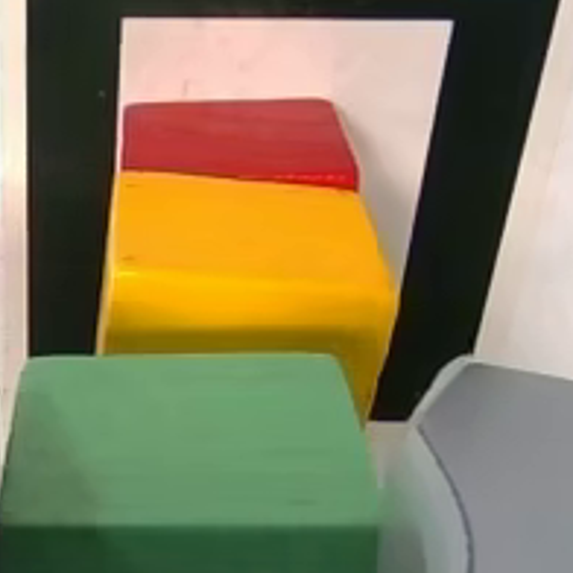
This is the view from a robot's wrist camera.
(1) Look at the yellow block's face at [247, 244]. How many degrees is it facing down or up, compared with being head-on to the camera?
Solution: 65 degrees up.
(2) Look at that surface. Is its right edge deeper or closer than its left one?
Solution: Deeper.
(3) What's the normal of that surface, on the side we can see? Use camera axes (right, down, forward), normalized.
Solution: [0.13, -0.89, -0.44]
